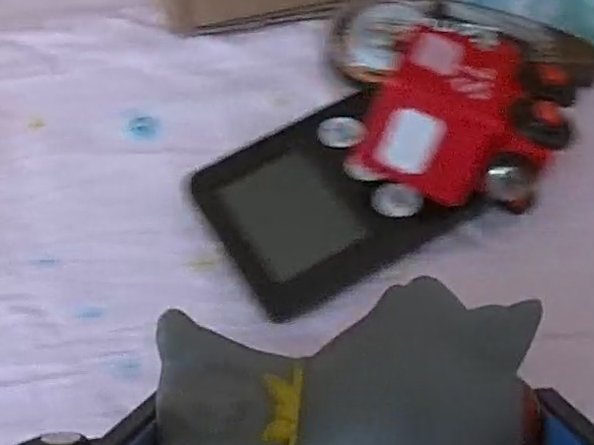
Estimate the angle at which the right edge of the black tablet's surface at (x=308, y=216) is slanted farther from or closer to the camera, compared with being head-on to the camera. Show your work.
Normal (right, down, forward): x=-0.10, y=-0.51, z=-0.85
Result: 6 degrees closer to the camera
